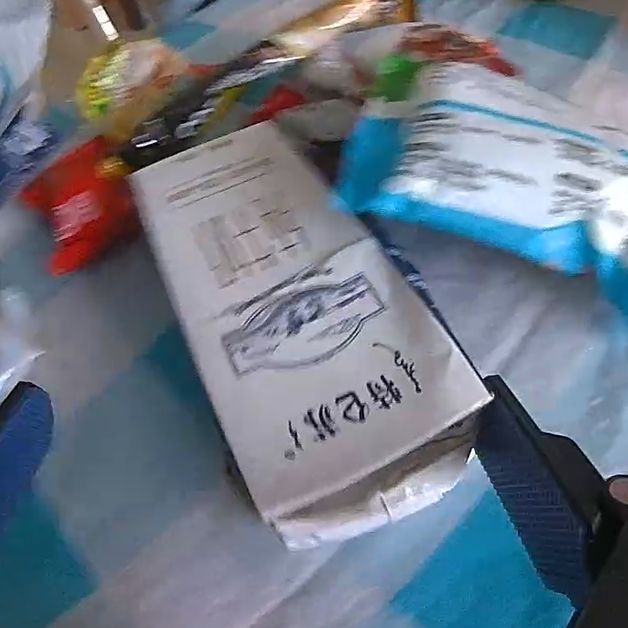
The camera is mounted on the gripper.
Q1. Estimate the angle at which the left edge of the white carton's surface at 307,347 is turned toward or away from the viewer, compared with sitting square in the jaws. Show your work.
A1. Normal (right, down, forward): x=-0.16, y=-0.53, z=-0.83
Line between the fingertips: x=1.00, y=0.00, z=0.10
Result: 14° away

